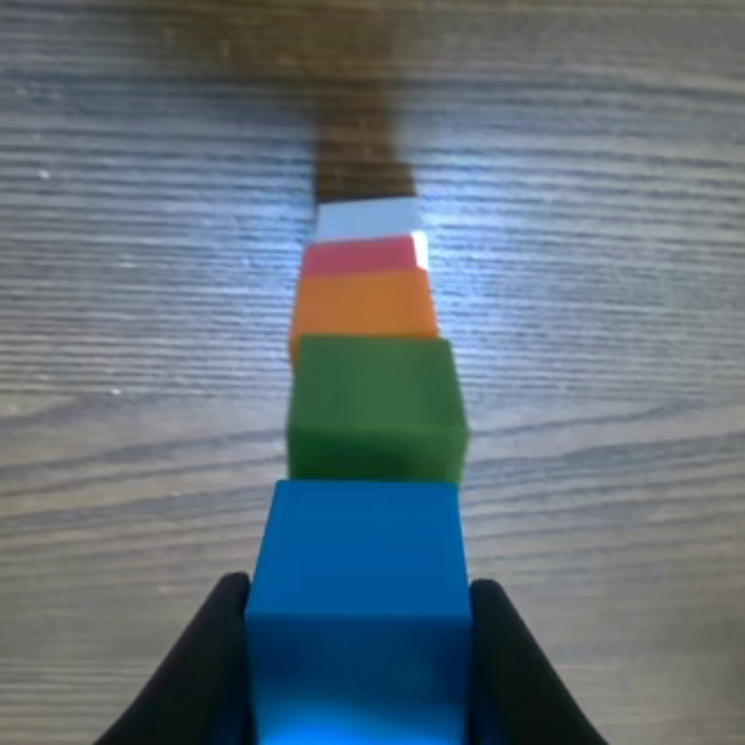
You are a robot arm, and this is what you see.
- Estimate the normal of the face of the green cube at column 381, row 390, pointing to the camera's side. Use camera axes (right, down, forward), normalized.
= [0.05, -0.75, -0.66]
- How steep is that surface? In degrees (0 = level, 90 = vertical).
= 79°.
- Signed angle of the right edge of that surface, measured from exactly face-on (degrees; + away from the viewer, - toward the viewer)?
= 5
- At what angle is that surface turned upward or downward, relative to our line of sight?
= 47° up.
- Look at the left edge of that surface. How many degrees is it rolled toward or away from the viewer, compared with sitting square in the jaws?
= 2° toward.
